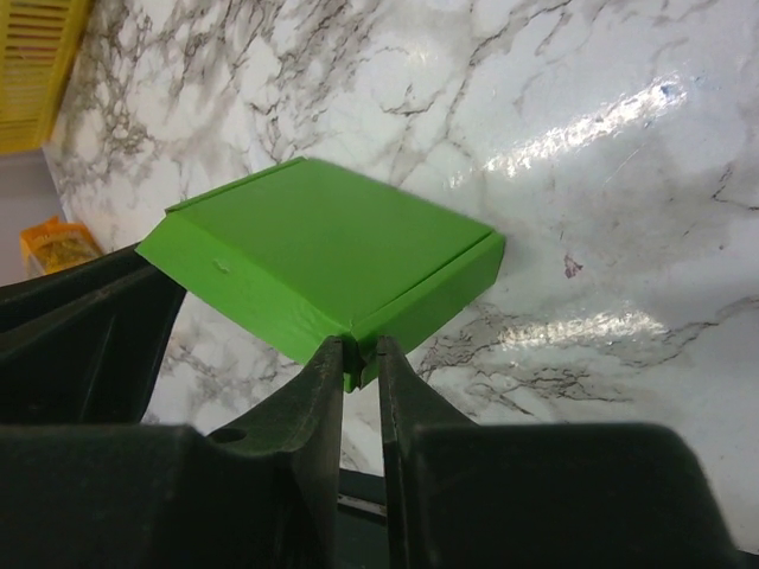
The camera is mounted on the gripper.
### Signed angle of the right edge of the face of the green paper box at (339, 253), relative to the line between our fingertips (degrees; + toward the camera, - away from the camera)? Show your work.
Normal (right, down, forward): [-0.02, -0.79, -0.61]
Line between the fingertips: [1.00, -0.01, -0.01]
Result: 0

